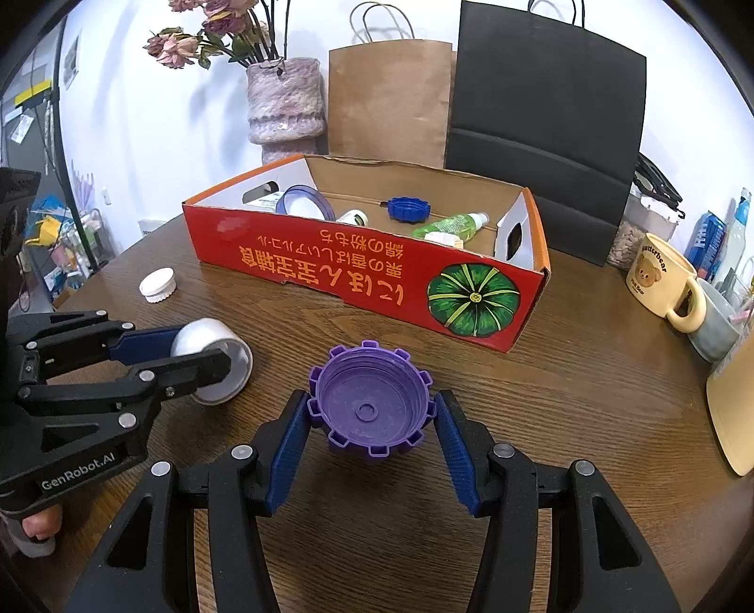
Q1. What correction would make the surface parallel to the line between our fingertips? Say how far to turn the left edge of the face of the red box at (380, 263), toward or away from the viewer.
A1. Turn it toward the viewer by 24°.

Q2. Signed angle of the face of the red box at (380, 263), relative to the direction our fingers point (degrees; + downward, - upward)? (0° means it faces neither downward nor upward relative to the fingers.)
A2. 30

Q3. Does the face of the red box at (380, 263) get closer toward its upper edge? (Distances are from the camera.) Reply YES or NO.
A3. YES

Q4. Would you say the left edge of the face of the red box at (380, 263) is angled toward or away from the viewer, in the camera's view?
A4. Away from the viewer.

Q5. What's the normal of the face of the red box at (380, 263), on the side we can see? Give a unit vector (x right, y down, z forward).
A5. x=-0.39, y=0.61, z=-0.69

